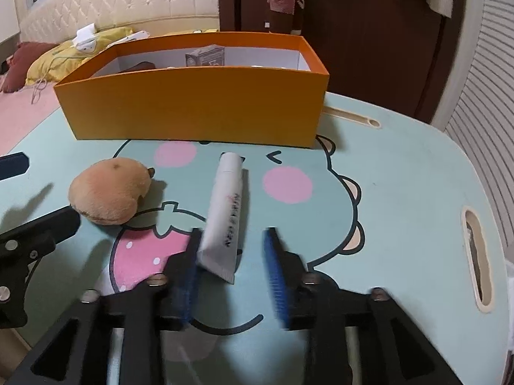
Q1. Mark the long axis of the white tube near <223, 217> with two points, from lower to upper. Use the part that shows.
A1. <214, 281> and <232, 152>

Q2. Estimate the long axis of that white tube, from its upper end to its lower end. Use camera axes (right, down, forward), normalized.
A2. [-0.02, 0.75, -0.67]

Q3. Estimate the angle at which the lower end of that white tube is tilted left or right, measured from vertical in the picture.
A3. left by 8°

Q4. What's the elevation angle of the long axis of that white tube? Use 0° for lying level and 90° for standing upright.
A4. 3°

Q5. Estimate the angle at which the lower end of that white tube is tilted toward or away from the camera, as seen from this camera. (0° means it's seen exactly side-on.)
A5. toward the camera by 38°

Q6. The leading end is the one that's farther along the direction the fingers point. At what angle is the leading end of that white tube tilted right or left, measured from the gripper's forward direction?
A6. right by 6°

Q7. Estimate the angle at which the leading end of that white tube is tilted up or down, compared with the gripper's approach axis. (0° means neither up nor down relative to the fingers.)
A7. up by 30°

